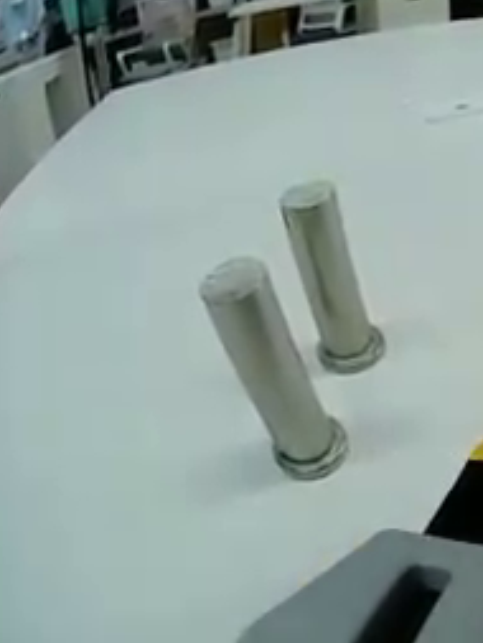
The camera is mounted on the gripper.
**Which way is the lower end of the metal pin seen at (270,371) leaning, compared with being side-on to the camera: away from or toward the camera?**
away

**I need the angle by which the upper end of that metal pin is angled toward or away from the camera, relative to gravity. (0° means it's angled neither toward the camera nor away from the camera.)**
toward by 1°

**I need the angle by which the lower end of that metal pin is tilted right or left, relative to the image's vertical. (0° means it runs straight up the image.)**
right by 26°

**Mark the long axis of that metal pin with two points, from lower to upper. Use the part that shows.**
(328,474) and (224,262)

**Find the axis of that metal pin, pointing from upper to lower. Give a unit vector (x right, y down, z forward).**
x=0.34, y=0.77, z=0.54

